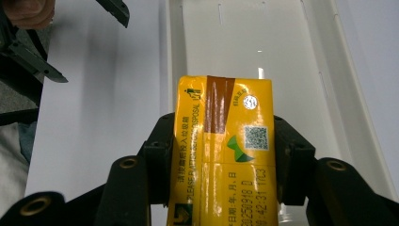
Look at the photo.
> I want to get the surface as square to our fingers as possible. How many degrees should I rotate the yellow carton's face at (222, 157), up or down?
turn it down by 34°
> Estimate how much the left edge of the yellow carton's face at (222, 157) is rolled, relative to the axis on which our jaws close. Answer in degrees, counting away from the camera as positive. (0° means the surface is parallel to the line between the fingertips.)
2
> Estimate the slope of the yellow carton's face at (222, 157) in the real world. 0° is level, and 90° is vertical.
1°
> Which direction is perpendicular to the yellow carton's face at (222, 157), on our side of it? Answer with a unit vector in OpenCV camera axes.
(-0.03, -0.28, -0.96)
